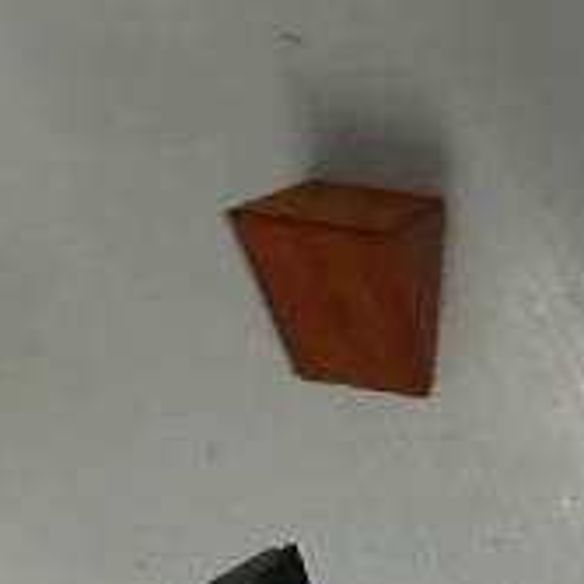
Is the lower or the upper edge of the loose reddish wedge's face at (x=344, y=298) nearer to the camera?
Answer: Upper.
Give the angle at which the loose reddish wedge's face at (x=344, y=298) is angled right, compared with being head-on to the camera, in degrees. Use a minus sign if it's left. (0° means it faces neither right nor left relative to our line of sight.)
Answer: -11
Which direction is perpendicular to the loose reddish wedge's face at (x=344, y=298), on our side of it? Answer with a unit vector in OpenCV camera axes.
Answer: [-0.14, 0.74, -0.65]
